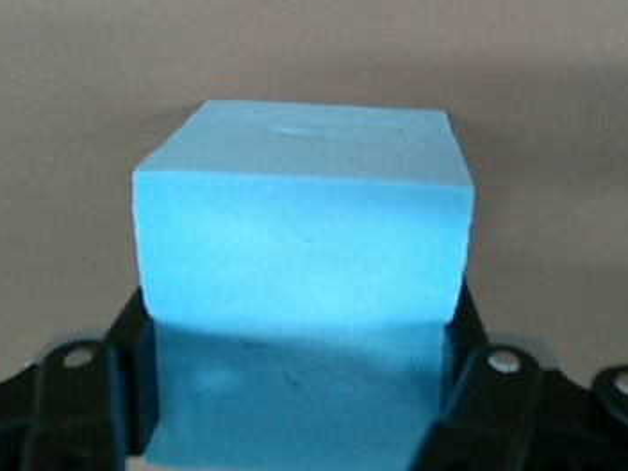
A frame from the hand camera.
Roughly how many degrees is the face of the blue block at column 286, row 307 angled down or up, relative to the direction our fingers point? 4 degrees down
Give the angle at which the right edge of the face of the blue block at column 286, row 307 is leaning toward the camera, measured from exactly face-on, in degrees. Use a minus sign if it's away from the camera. 6
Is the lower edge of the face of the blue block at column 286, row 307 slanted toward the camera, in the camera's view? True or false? false
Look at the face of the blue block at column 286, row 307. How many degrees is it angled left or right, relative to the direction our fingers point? 0 degrees
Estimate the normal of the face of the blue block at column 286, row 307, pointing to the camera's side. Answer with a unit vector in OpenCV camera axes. [-0.05, 0.44, -0.90]
